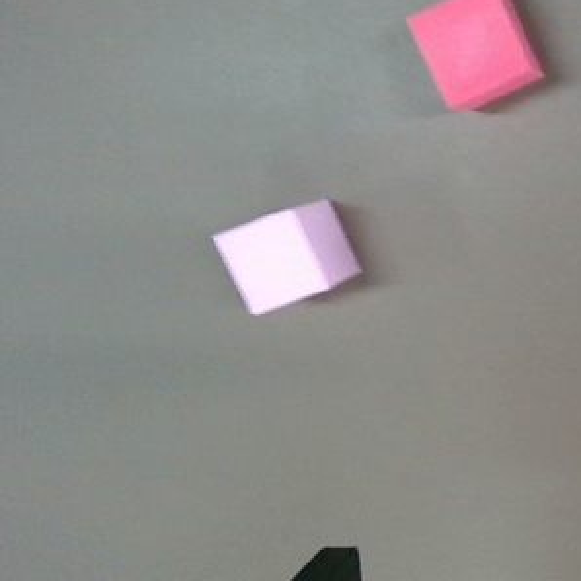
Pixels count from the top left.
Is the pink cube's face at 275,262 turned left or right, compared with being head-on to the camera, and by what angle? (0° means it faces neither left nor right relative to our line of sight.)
left by 27°
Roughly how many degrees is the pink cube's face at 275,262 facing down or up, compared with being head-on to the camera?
down by 11°
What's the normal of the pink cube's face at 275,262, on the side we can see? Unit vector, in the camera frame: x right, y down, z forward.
(-0.43, 0.21, -0.88)
